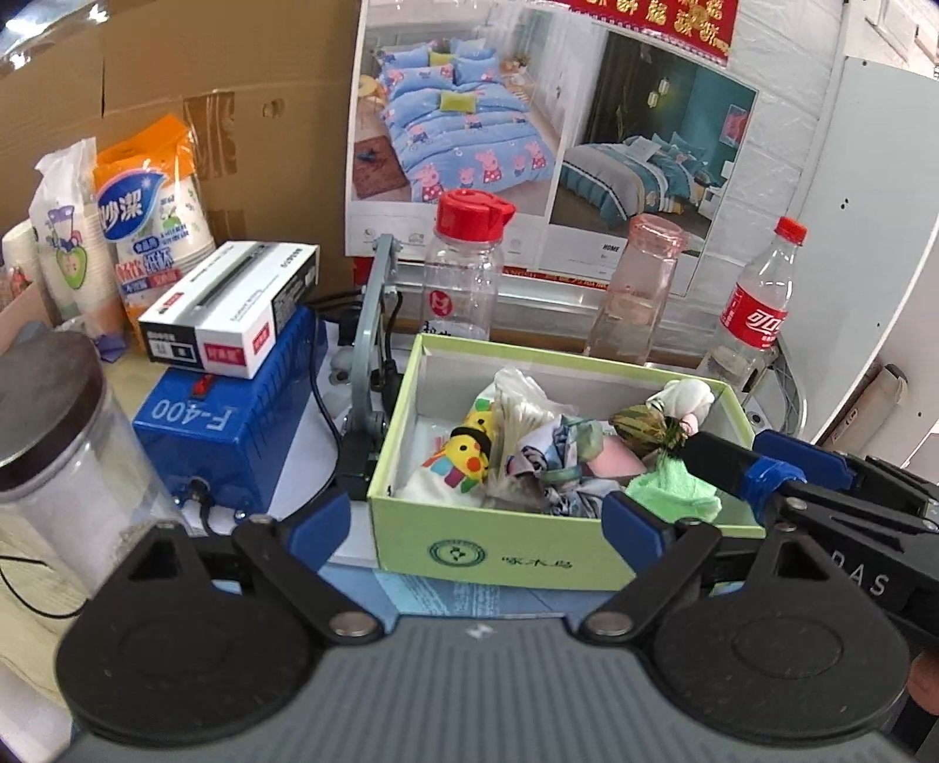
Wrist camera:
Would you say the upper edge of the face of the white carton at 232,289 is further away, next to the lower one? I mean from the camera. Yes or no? Yes.
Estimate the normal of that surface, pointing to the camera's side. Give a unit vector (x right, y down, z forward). [0.14, -0.76, -0.63]
